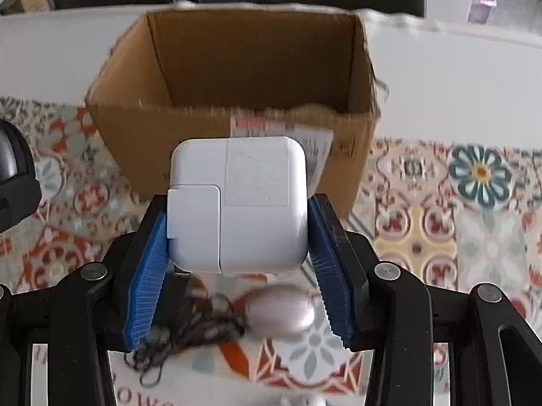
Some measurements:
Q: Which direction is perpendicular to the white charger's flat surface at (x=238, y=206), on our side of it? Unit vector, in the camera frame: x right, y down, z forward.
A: [0.02, -0.11, -0.99]
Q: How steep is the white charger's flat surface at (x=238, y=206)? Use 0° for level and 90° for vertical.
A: 23 degrees.
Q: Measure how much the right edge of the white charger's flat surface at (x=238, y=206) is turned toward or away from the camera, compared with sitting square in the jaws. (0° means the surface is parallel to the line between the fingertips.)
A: 4 degrees toward.
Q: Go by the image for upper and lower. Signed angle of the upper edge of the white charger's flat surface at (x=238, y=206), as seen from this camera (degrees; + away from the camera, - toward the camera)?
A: 6
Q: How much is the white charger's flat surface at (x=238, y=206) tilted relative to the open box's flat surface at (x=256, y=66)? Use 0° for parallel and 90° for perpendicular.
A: 65 degrees.
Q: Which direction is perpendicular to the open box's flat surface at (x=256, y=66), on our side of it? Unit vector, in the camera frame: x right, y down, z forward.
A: [-0.21, 0.83, -0.52]
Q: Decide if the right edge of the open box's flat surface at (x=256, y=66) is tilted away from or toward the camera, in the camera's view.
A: Toward.
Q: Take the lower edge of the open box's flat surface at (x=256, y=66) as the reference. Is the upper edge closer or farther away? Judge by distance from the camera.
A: Closer.
